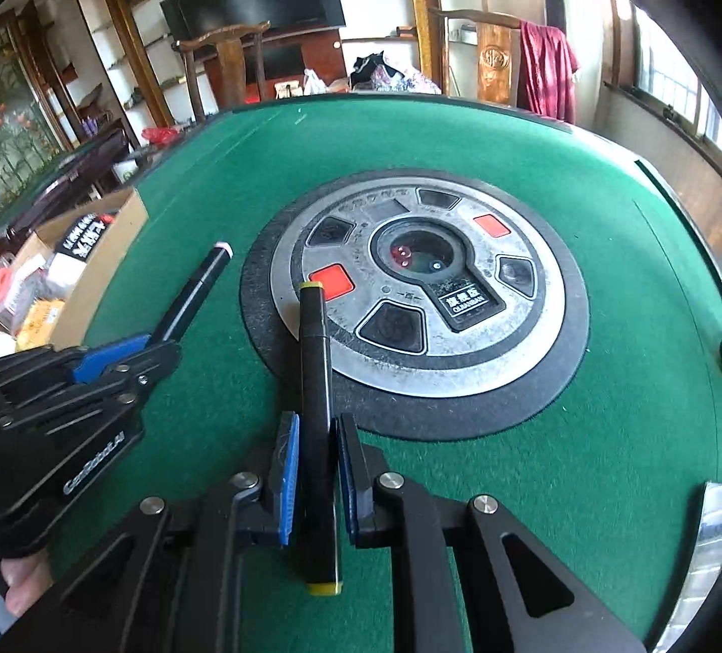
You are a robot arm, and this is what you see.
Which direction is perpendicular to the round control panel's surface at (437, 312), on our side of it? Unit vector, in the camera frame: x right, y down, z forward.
(-0.06, -0.57, -0.82)
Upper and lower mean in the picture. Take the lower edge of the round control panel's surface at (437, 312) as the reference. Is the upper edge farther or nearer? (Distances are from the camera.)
farther
